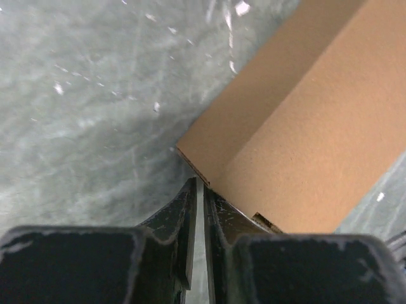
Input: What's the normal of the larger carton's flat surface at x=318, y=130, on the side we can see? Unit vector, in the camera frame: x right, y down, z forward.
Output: x=0.32, y=0.16, z=-0.93
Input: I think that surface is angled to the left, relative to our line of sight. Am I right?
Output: No
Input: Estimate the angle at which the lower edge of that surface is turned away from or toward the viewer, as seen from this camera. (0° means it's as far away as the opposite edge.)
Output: 8° away from the viewer
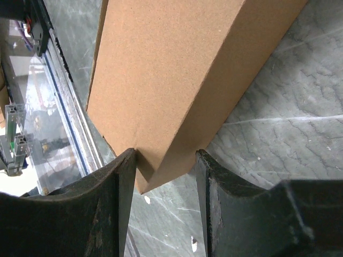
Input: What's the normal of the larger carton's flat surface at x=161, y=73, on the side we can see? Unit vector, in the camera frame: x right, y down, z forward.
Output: x=-0.70, y=0.20, z=-0.68
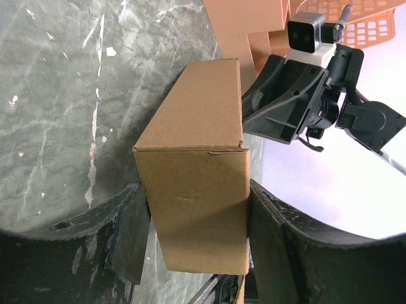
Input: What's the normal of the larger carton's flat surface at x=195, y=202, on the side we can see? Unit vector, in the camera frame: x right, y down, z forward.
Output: x=-0.13, y=0.46, z=-0.88
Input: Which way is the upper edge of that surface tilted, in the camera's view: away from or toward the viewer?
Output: Toward the viewer
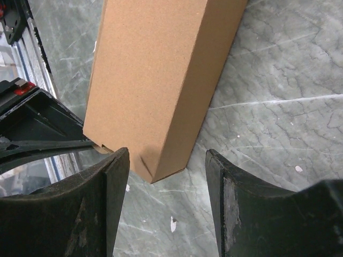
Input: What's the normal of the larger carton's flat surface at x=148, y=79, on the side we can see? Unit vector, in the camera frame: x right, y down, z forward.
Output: x=-0.56, y=0.09, z=-0.82
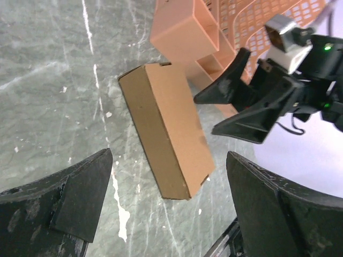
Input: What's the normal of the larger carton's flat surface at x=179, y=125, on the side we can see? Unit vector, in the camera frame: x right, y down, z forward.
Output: x=0.79, y=-0.19, z=-0.59
